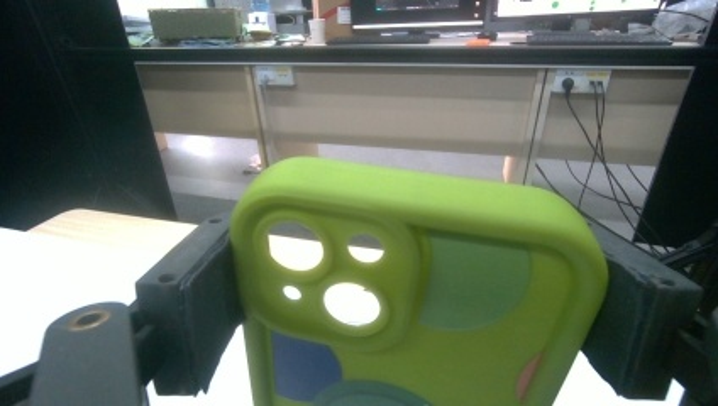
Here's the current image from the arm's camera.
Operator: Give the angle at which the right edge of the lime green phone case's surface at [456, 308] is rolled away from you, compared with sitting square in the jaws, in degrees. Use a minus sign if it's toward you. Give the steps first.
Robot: Normal (right, down, forward): [-0.16, 0.36, -0.92]
Line between the fingertips: [1.00, 0.01, 0.01]
Result: -9
